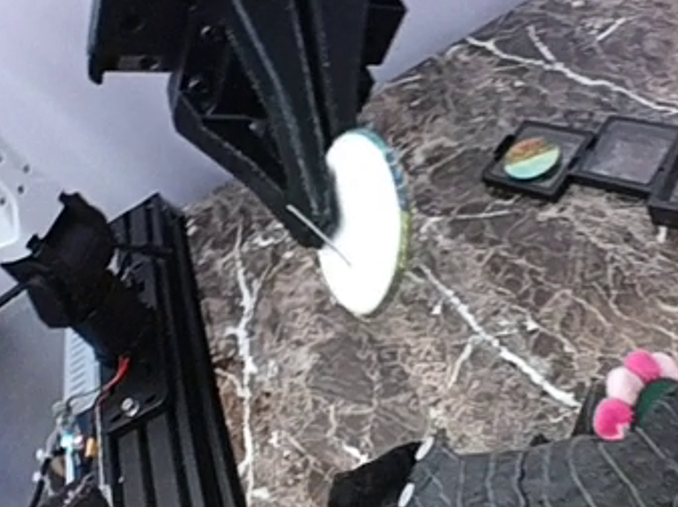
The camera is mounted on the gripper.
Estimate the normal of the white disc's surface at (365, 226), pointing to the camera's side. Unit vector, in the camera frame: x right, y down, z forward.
[-0.86, 0.07, -0.50]
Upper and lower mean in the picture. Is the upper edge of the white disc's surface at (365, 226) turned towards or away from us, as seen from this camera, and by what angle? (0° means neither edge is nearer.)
towards by 5°
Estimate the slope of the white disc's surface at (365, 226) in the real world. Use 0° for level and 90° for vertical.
49°
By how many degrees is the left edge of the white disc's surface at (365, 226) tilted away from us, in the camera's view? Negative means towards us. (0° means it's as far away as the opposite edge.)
58
